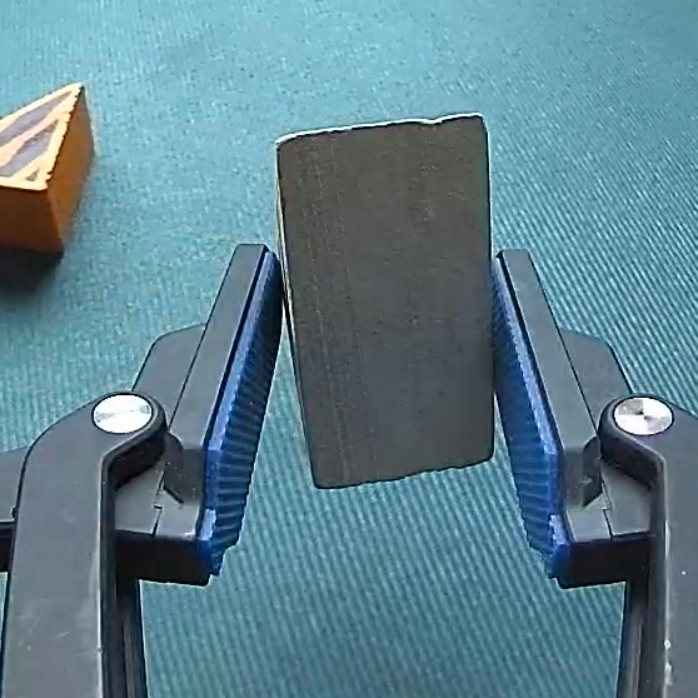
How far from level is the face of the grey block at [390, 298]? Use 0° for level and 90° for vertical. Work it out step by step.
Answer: Normal (right, down, forward): (0.13, 0.45, -0.88)
Up: (0.09, -0.46, -0.89)
Result: 54 deg
